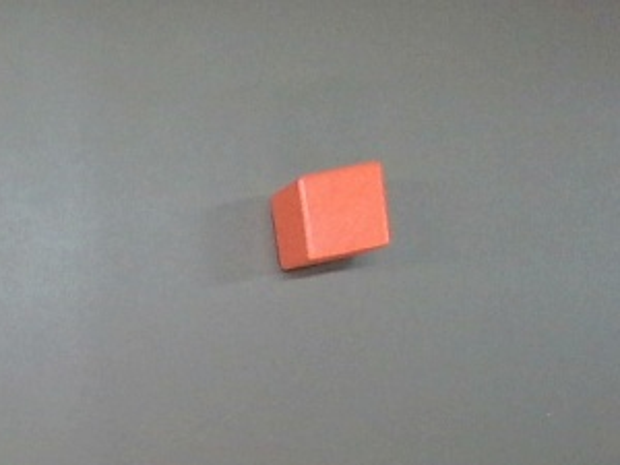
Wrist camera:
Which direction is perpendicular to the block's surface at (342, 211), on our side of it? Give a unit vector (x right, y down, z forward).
[0.38, -0.11, -0.92]

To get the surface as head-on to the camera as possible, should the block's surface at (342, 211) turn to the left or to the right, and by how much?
turn it left by 24 deg

